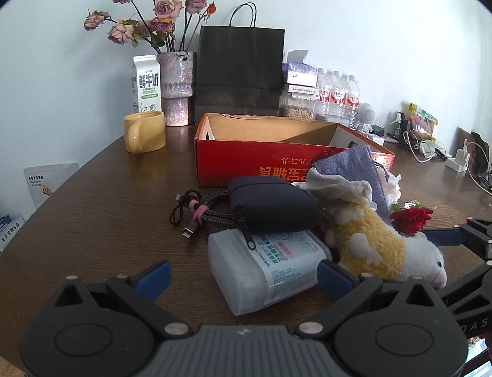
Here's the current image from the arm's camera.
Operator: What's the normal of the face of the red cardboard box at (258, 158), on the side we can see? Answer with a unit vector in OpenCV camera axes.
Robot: x=0.11, y=0.51, z=-0.85
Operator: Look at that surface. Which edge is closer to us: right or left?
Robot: Left
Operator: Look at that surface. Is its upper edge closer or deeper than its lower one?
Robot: Closer
